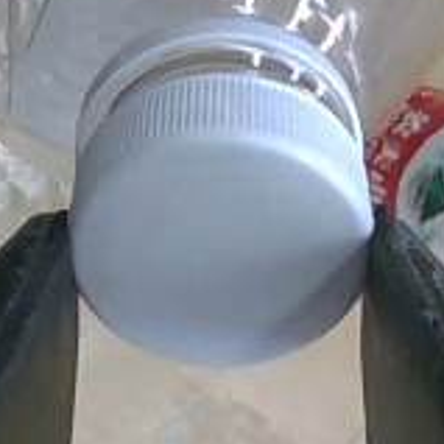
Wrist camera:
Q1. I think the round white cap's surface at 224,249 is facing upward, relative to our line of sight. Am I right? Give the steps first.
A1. Normal (right, down, forward): [0.01, 0.53, -0.85]
Result: Nope.

